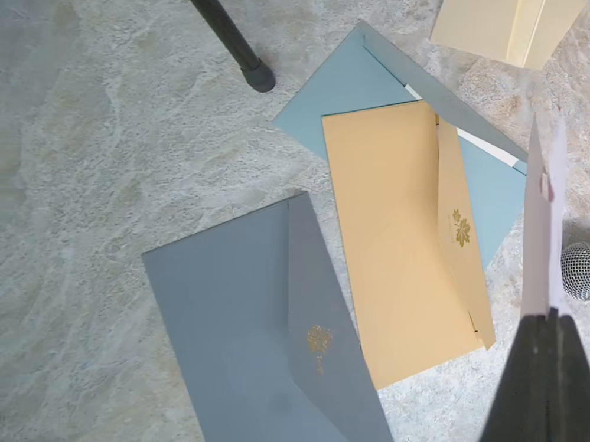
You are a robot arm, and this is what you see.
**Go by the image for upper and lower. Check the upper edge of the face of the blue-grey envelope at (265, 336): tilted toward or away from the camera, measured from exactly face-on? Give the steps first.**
Normal (right, down, forward): (-0.17, 0.12, -0.98)
Result: toward

